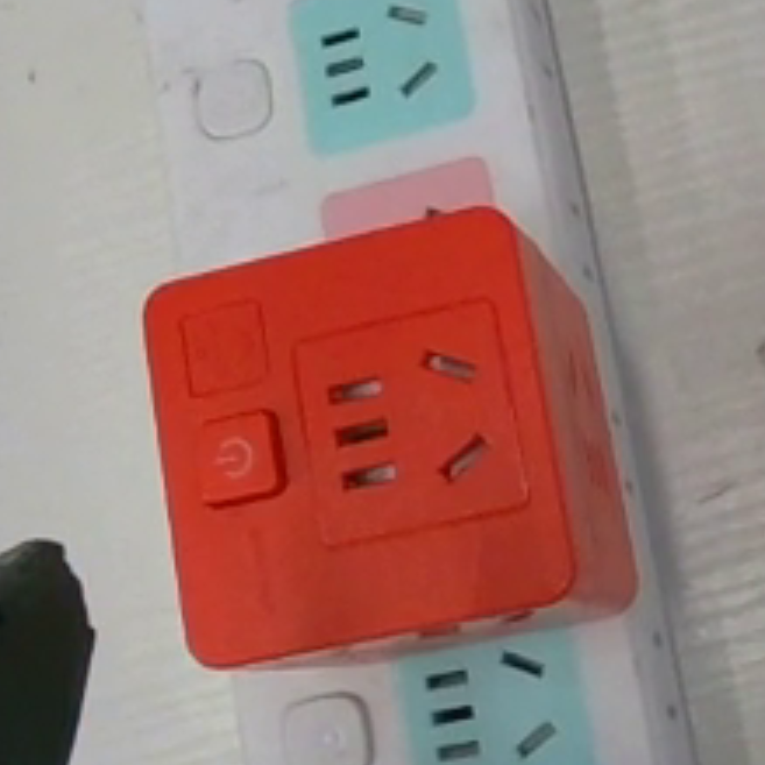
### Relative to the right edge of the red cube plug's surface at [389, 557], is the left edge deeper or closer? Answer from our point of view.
Deeper.

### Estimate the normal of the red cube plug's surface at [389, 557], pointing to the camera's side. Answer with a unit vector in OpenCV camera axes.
(-0.31, -0.17, -0.94)

